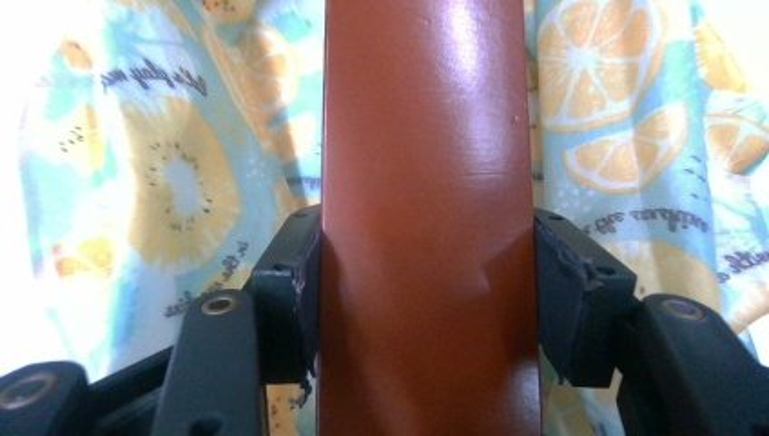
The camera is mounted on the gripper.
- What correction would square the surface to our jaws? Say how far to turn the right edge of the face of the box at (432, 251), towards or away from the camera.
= turn it away from the camera by 2 deg
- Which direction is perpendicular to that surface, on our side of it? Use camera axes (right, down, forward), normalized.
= [-0.02, -0.16, -0.99]
